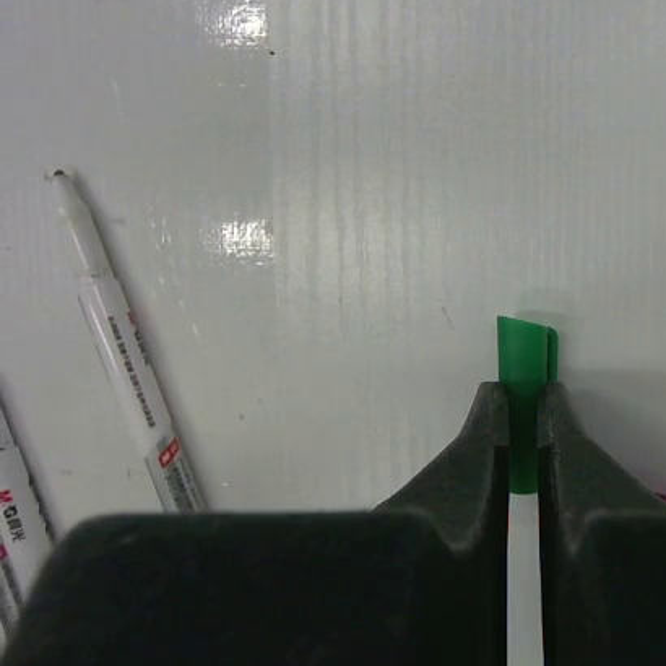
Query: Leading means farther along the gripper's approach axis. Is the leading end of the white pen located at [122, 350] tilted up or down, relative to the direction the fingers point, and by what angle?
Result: 42 degrees up.
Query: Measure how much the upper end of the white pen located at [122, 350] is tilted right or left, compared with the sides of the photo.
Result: 20 degrees left.
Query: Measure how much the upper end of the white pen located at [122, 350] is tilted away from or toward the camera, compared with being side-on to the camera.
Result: 6 degrees away.
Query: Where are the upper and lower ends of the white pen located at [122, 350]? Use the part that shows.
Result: [56, 171] and [185, 516]
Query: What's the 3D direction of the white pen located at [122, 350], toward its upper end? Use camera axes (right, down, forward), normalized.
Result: x=-0.32, y=-0.95, z=0.03
